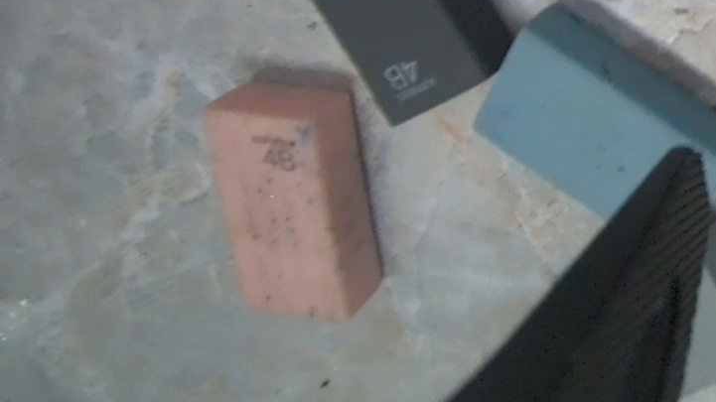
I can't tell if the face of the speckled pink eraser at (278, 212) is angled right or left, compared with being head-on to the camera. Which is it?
Left.
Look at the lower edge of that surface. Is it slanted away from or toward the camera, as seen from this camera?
Away.
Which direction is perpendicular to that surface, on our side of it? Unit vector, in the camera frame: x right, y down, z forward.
(-0.62, 0.55, -0.56)
